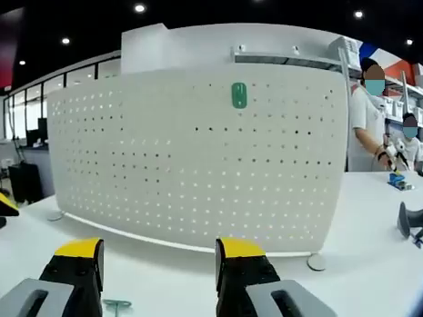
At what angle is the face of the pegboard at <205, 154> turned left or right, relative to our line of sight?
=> Left by 9°
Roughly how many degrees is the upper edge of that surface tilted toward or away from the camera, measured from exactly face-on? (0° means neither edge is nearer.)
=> Toward the camera by 10°
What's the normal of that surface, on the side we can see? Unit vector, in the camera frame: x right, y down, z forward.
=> (-0.12, 0.19, -0.97)
